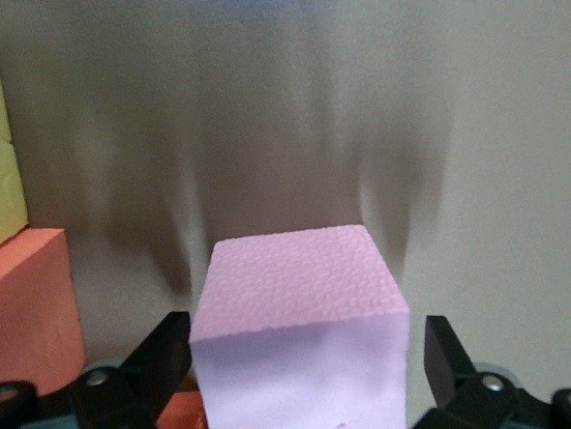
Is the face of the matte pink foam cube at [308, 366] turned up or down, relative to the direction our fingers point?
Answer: Down
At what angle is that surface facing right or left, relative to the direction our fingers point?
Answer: Right by 9°
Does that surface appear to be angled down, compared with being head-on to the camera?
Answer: Yes
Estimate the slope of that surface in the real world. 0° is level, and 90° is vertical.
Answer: 1°
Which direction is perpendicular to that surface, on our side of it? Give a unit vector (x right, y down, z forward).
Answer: x=0.04, y=0.40, z=-0.92
